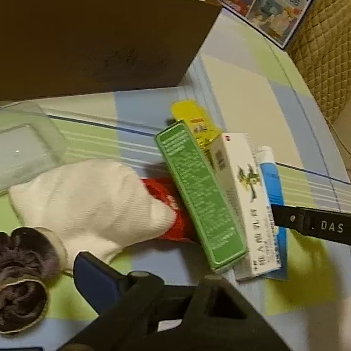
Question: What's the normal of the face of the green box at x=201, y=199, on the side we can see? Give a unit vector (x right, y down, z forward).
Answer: [-0.11, -0.34, -0.94]

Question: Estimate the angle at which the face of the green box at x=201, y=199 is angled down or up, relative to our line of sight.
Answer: Up by 16°.

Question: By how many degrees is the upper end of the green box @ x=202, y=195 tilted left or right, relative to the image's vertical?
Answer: Left by 25°.

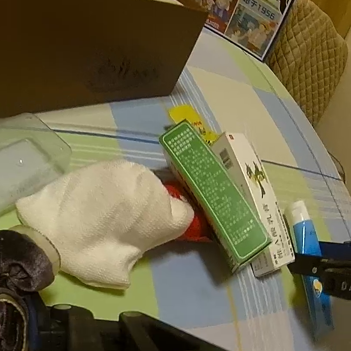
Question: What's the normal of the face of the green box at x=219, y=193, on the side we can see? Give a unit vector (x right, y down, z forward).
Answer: [-0.12, -0.38, -0.92]

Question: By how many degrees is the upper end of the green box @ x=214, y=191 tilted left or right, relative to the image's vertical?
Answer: Left by 34°.

